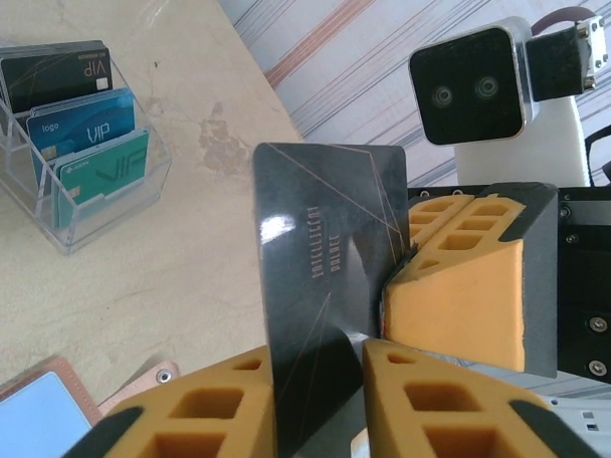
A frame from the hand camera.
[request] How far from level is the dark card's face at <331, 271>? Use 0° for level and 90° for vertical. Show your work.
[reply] Normal (right, down, forward): [0.74, 0.06, -0.67]
Up: [0.72, -0.41, -0.55]
Result: 28 degrees
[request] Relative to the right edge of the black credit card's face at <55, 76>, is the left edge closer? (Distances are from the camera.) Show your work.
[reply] Normal (right, down, forward): [0.94, 0.28, -0.22]
Result: yes
